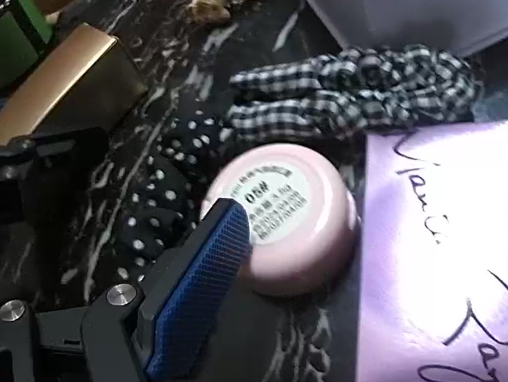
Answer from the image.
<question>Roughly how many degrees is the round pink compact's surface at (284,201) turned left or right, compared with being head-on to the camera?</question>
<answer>Left by 20°</answer>
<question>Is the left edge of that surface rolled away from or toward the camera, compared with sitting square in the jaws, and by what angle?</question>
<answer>Away by 6°</answer>
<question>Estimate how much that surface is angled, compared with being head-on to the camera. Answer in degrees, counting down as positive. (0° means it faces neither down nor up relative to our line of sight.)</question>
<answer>-30</answer>
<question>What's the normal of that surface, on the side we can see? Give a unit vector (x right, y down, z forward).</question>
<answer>[-0.35, -0.51, -0.79]</answer>
